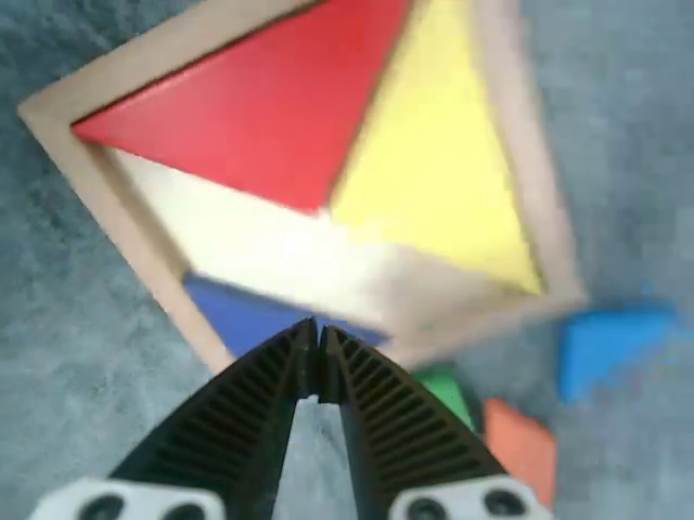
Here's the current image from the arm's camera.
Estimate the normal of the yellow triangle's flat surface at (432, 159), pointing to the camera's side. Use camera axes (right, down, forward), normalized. x=0.01, y=0.44, z=-0.90
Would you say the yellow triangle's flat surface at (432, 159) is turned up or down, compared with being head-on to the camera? down
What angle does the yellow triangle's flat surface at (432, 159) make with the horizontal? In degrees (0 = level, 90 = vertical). 1°
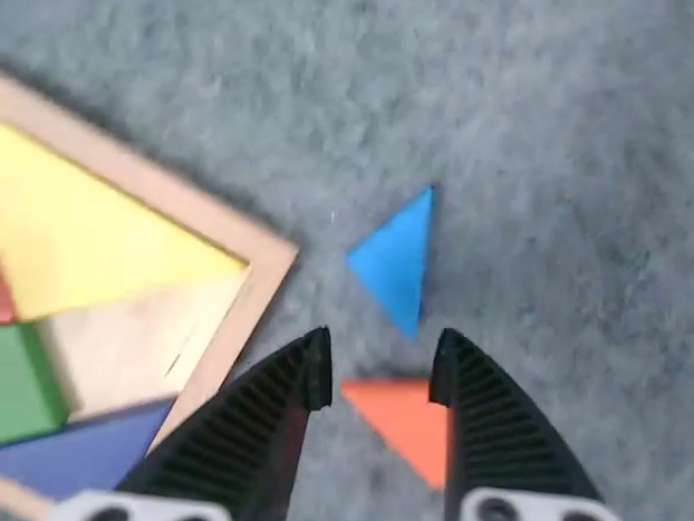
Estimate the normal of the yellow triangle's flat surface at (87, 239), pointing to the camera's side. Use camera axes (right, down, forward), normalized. x=0.00, y=0.18, z=-0.98
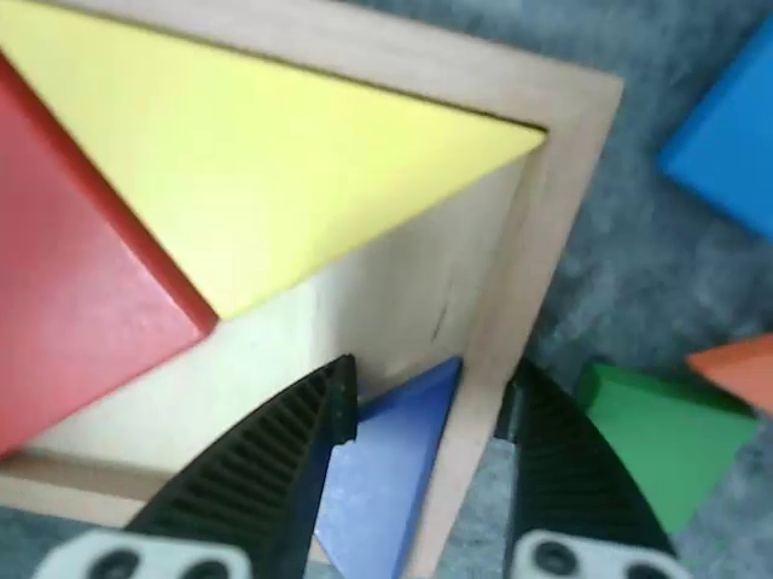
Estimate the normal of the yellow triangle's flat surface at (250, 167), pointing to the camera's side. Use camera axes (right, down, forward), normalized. x=-0.07, y=0.38, z=-0.92
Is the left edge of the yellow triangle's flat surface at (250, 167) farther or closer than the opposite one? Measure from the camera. farther
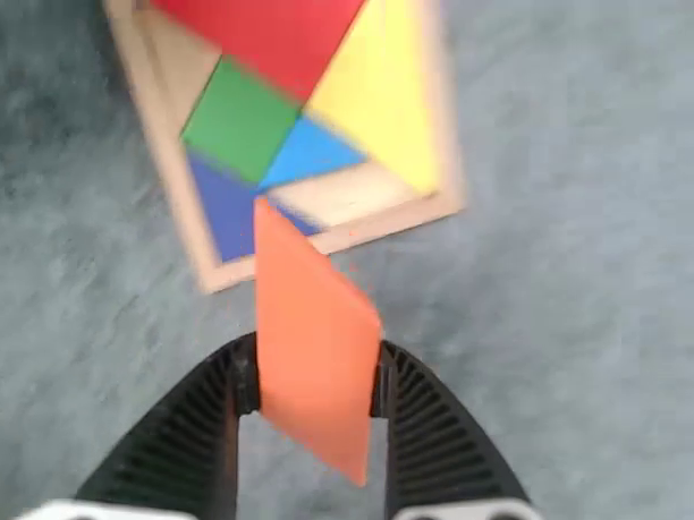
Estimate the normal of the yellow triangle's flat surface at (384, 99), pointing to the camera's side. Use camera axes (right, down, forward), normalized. x=0.22, y=0.24, z=-0.94
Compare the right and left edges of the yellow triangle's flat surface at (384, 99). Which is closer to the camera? the left edge
